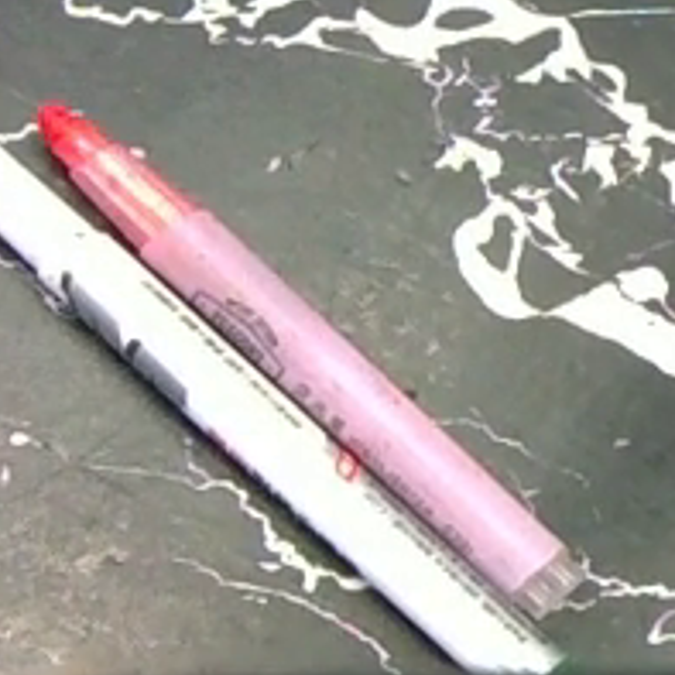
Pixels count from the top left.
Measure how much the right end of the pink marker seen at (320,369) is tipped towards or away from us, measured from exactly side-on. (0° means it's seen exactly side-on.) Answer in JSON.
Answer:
{"direction": "towards", "degrees": 13}
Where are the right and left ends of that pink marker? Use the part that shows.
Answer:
(566,593) and (34,111)
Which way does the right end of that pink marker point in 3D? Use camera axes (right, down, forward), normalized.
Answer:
(0.65, 0.72, -0.22)
